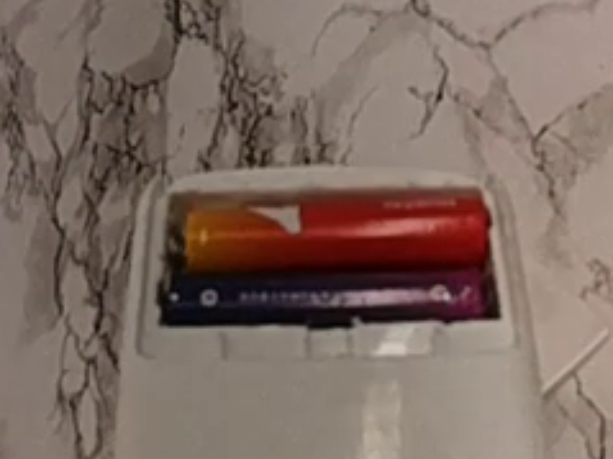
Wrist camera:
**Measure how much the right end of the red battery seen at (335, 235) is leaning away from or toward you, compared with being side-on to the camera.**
away by 4 deg

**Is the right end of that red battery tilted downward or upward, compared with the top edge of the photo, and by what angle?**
up by 5 deg

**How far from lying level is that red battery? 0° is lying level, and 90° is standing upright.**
27 deg

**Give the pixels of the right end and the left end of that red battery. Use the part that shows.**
(489, 222) and (182, 249)

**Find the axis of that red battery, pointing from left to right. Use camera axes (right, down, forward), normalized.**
[1.00, -0.09, 0.04]

